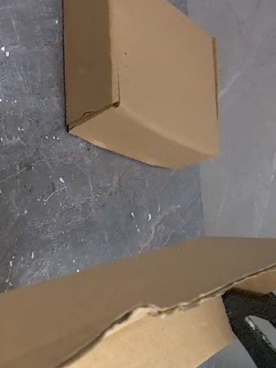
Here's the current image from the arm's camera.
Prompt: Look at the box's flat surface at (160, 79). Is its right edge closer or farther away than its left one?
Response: Farther away.

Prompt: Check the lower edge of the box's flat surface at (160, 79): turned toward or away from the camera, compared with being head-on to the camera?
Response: Toward.

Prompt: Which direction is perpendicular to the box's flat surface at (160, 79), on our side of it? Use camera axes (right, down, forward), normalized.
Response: (0.91, -0.19, -0.38)

